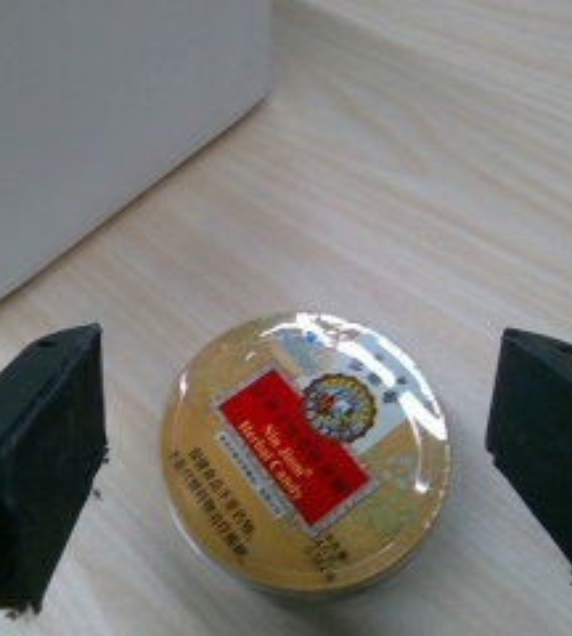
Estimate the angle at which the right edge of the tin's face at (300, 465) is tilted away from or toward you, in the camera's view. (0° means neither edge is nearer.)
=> 2 deg away from me
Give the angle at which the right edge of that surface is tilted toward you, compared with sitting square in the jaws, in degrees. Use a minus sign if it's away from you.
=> 4
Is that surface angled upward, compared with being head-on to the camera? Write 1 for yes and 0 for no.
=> 1
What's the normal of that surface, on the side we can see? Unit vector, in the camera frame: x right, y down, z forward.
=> (0.01, -0.53, -0.85)
